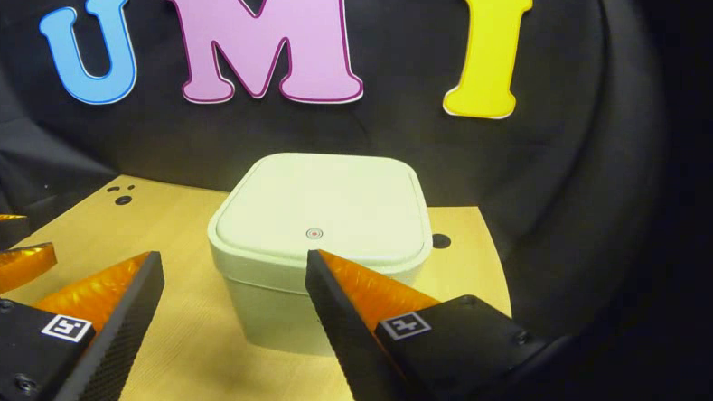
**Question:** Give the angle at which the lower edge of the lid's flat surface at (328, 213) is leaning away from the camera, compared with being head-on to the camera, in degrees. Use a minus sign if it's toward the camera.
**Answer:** -50

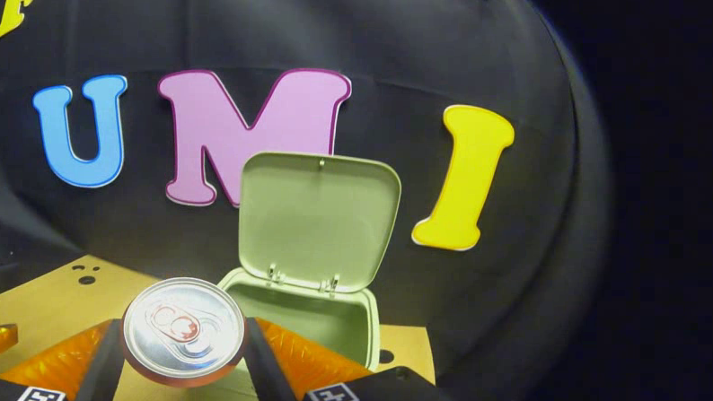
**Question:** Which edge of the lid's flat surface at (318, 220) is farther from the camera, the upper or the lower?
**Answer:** The lower edge.

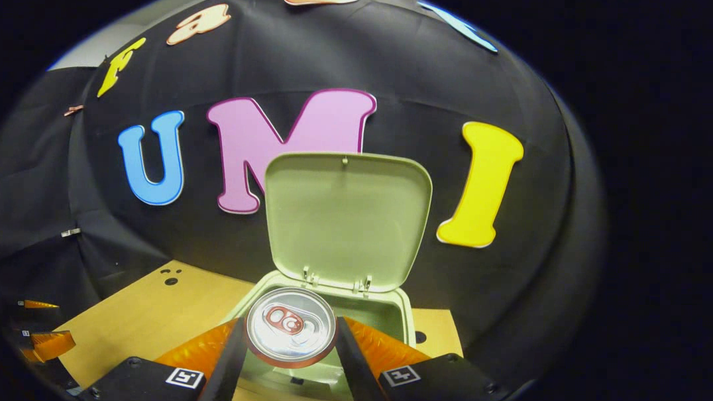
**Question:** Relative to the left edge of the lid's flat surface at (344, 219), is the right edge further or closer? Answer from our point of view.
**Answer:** Closer.

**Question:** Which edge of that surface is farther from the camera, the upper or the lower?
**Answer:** The lower edge.

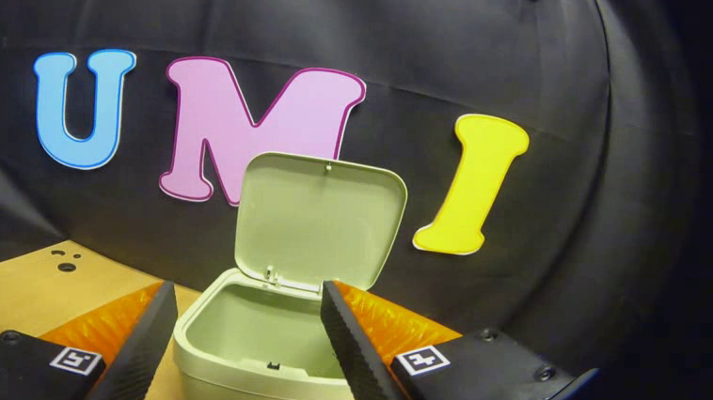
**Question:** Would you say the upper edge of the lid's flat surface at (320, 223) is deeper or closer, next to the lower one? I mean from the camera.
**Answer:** Closer.

